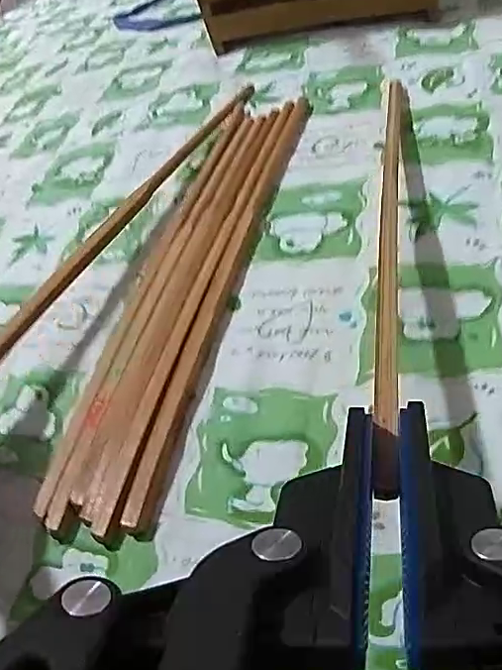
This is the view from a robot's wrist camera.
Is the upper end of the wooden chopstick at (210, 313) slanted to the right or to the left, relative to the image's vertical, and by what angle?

22° right

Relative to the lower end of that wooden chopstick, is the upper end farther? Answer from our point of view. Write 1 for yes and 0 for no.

1

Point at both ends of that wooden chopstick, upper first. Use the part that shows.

(304, 99) and (130, 531)

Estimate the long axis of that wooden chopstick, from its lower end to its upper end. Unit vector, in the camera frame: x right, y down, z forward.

x=0.28, y=-0.80, z=0.54

